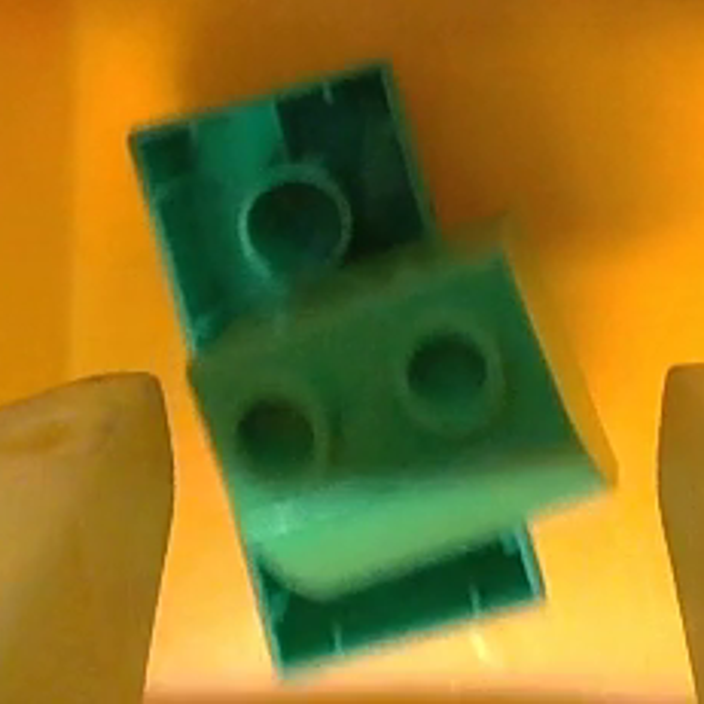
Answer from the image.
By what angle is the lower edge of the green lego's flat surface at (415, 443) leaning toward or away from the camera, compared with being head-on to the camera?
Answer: 20° away from the camera
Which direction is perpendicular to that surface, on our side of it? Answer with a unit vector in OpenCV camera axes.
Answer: [0.01, 0.27, -0.96]
